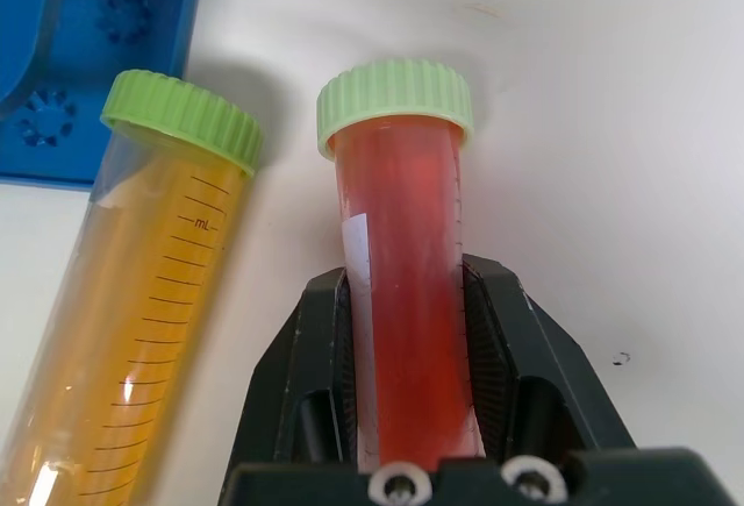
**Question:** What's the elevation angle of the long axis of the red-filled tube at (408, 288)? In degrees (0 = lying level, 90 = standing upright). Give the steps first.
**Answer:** Ends: lower (426, 469); upper (391, 116)
Axis, upper to lower (right, down, forward): x=0.09, y=0.99, z=-0.05
Up: x=-0.09, y=-0.12, z=-0.99
Result: 4°.

